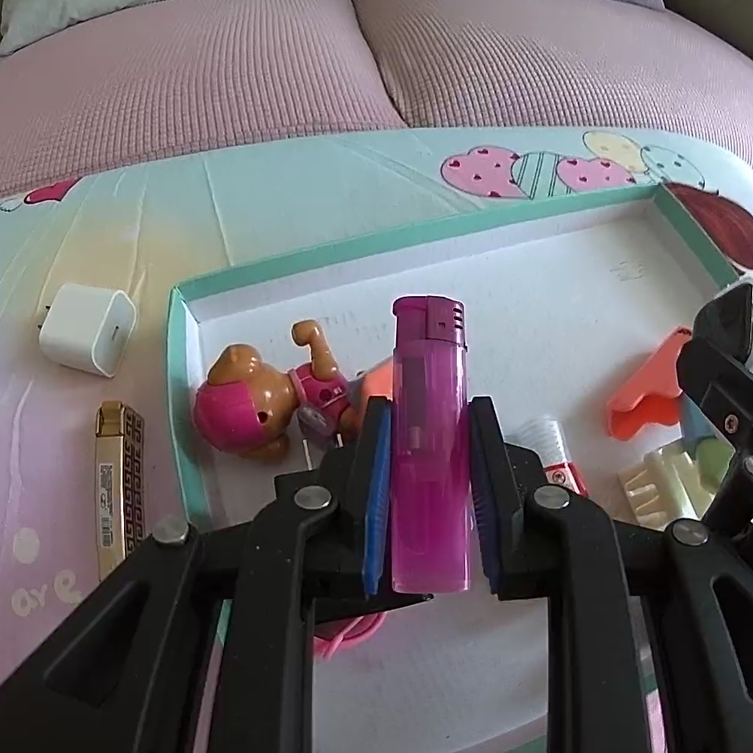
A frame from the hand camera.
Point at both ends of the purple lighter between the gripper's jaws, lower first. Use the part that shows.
(x=433, y=592) and (x=425, y=296)

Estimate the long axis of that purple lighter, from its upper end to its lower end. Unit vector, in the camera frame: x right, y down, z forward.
(-0.01, 0.98, -0.22)

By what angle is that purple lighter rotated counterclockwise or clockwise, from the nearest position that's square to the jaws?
CCW by 2°

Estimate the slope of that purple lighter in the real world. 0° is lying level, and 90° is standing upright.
13°

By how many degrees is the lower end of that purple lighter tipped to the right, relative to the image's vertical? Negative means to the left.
1

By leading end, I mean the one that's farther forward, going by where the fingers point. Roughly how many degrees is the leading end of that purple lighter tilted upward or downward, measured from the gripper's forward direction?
Up by 52°

